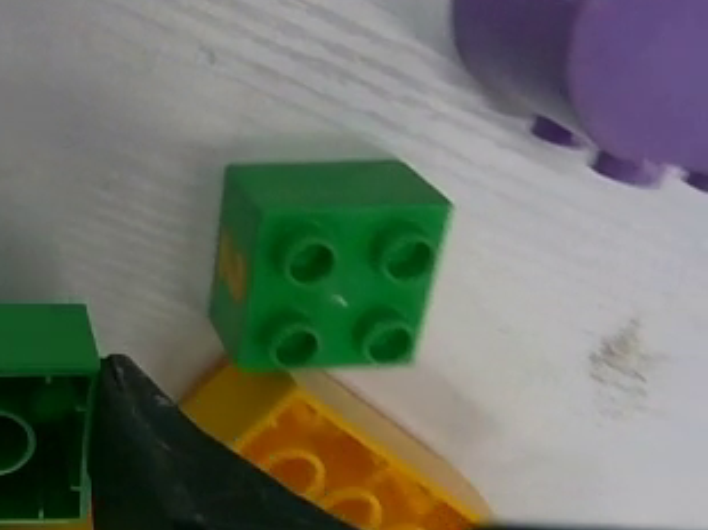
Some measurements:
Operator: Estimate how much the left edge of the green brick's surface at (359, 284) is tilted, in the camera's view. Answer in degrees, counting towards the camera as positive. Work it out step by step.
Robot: Normal (right, down, forward): [0.38, 0.42, -0.82]
Result: 25
